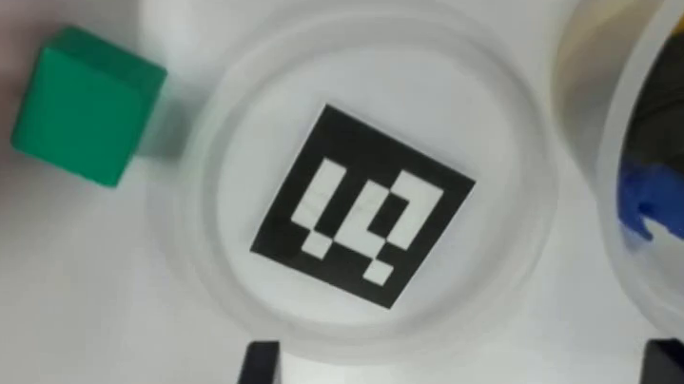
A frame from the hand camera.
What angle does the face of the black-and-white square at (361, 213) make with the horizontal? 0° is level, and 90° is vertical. 0°
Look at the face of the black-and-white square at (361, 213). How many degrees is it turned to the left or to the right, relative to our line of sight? 5° to the right
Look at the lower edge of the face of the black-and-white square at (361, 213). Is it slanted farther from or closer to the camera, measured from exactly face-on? farther from the camera
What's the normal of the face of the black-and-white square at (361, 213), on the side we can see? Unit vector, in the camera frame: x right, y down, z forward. [0.06, 0.37, -0.93]
